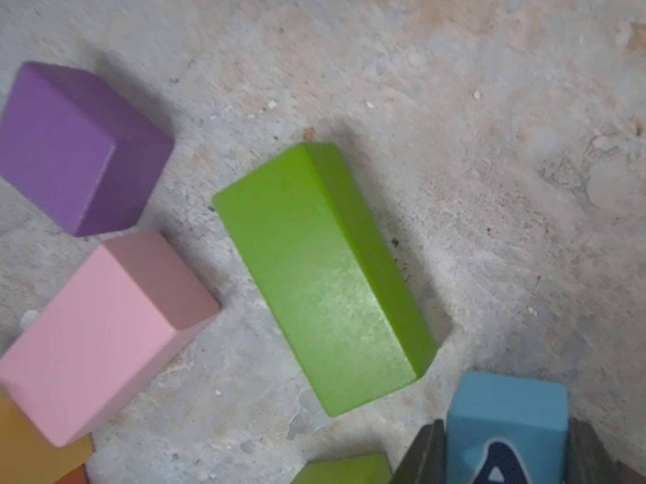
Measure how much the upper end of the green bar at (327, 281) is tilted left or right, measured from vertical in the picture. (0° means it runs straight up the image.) 26 degrees left
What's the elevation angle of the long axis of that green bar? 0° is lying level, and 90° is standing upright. 0 degrees
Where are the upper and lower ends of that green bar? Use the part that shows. (267, 155) and (386, 402)
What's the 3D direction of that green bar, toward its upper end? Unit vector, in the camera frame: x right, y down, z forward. x=-0.43, y=-0.90, z=0.04
